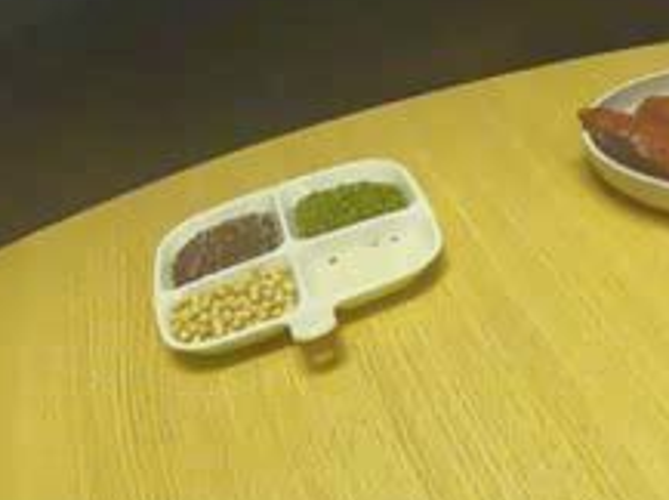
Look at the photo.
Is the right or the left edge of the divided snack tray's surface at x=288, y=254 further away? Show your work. Normal (right, down, forward): x=-0.23, y=-0.84, z=-0.50
Result: Left
